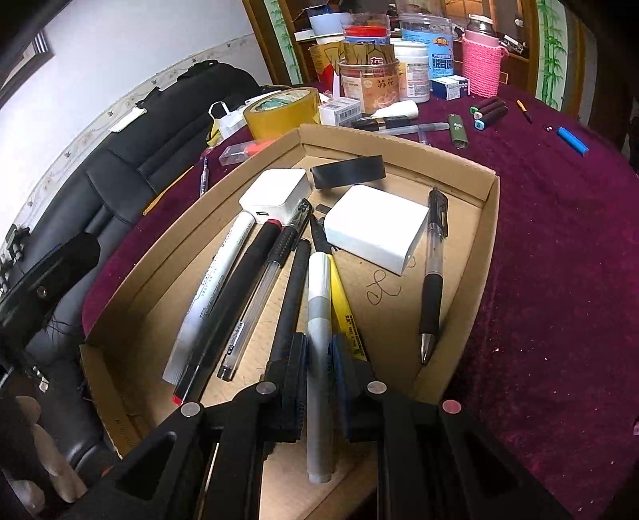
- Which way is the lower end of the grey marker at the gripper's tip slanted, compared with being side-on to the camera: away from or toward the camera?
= Toward
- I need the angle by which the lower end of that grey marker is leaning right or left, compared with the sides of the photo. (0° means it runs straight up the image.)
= 0 deg
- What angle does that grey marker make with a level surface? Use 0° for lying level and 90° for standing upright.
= 2 deg
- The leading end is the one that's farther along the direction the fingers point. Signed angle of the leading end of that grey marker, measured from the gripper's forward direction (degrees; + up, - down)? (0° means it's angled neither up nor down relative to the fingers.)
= 43
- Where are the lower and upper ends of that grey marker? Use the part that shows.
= (x=319, y=483) and (x=319, y=252)
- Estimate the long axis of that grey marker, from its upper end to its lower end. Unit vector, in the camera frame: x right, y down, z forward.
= (0.00, 0.81, -0.58)
